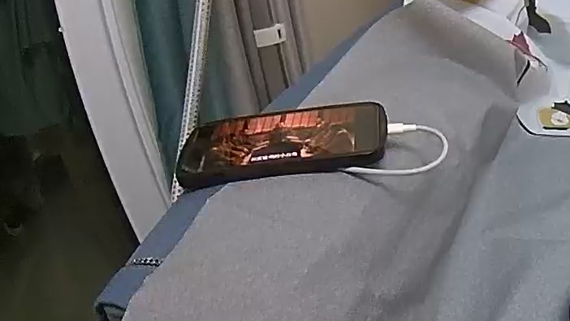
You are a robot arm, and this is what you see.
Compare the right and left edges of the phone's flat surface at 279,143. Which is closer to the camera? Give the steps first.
Normal (right, down, forward): [-0.17, -0.82, -0.54]
Result: the right edge
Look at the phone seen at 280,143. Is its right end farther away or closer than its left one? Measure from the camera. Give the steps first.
Ends: right 387,130; left 175,160
Axis, left to right (right, down, forward): [0.98, -0.11, -0.15]
Result: closer
